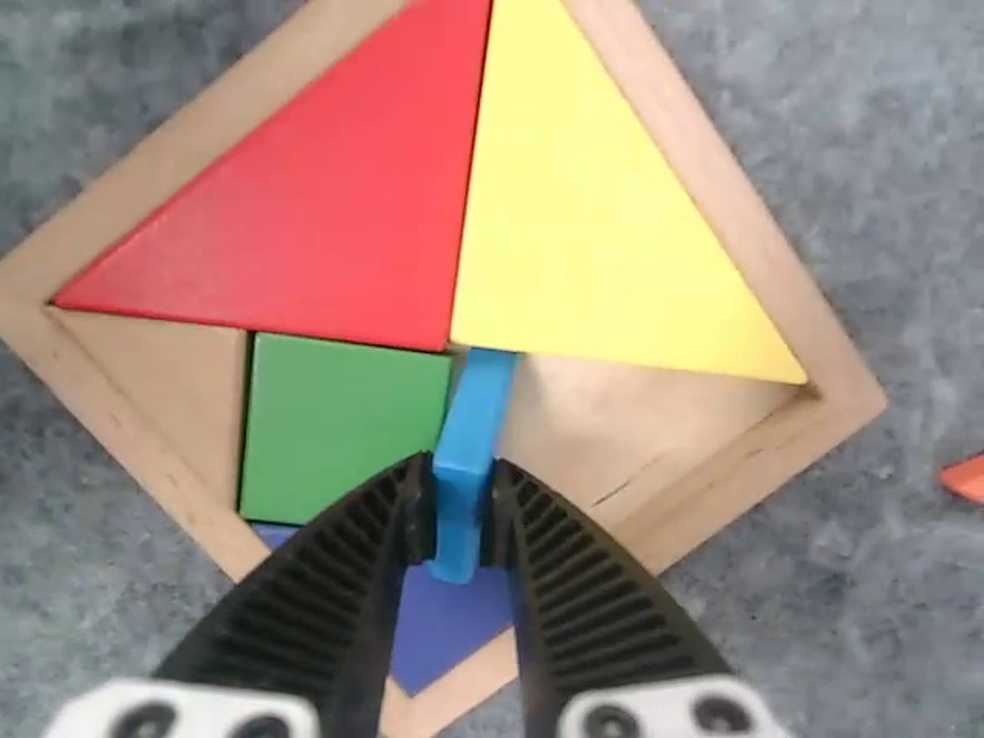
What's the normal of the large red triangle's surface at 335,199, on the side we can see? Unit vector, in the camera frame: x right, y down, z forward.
[0.04, 0.19, -0.98]
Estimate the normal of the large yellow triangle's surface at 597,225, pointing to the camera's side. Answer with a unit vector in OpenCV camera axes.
[0.05, 0.21, -0.98]
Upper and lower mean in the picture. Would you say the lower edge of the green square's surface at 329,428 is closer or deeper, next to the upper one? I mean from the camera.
Deeper.
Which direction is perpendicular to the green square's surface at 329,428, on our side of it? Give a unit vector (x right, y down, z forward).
[0.05, 0.21, -0.98]
